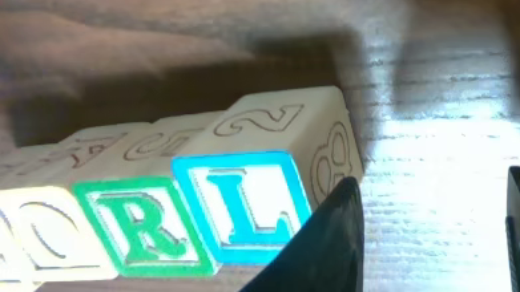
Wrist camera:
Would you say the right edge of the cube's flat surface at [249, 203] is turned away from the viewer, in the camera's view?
no

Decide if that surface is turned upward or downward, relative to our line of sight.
downward

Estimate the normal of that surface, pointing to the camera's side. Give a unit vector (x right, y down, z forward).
x=-0.44, y=0.49, z=-0.75

